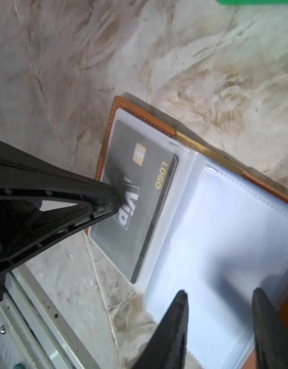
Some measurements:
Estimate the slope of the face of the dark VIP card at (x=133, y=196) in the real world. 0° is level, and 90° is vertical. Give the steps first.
Normal (right, down, forward): x=-0.75, y=0.09, z=-0.65
Up: x=-0.74, y=0.06, z=-0.67
Result: 2°
